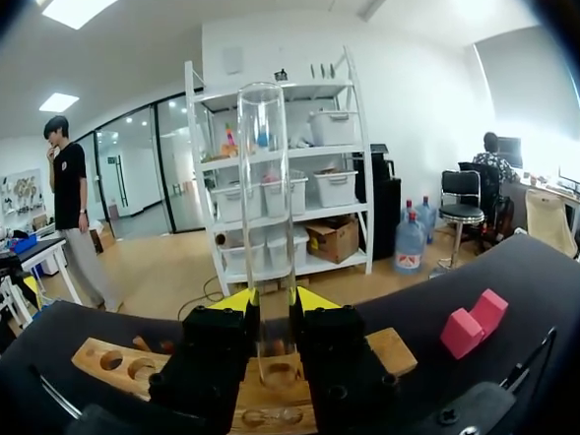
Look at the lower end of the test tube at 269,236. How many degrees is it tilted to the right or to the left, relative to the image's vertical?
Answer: 3° right
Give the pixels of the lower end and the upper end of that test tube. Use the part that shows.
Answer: 280,388 and 263,82
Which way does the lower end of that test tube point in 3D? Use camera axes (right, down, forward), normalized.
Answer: [0.06, 1.00, -0.05]
